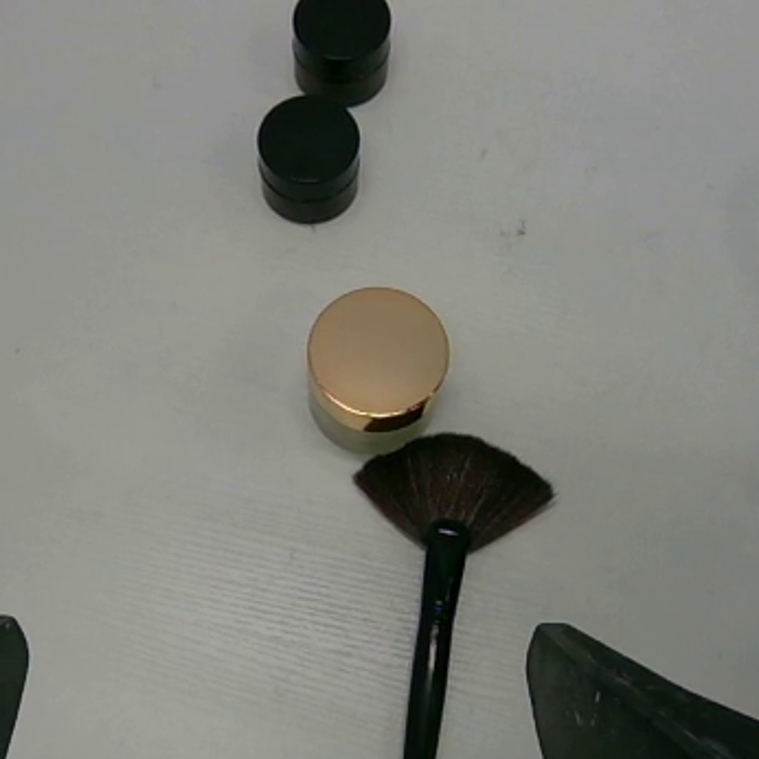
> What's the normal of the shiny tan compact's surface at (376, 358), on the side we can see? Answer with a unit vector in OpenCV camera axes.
(0.06, -0.37, -0.93)
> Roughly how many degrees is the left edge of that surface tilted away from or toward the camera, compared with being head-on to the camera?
3° toward.
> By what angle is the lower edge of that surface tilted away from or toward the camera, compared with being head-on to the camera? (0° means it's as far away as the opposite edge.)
23° toward.
